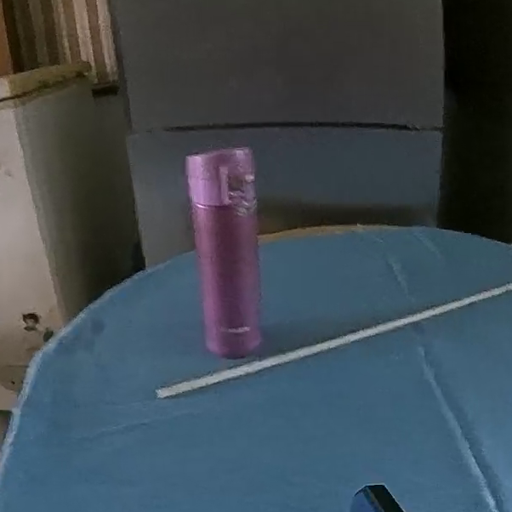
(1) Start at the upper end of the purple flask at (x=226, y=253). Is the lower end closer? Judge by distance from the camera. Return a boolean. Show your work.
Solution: Ends: lower (x=235, y=358); upper (x=216, y=149)
Axis, upper to lower (right, down, forward): (0.05, 0.90, 0.44)
Result: False
